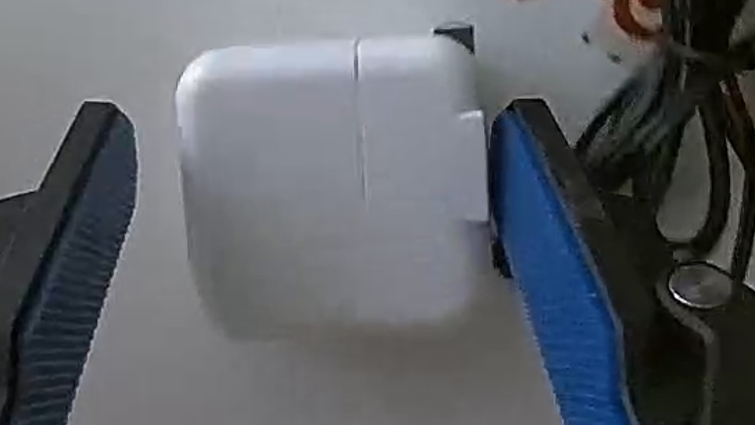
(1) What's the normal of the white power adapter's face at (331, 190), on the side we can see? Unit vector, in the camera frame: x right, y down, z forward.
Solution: x=-0.05, y=0.21, z=-0.98
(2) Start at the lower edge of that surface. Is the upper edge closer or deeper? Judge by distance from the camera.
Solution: Closer
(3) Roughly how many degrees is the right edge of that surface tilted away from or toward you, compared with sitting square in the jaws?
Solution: Toward me by 8 deg
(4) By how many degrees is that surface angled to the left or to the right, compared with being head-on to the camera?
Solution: To the left by 6 deg
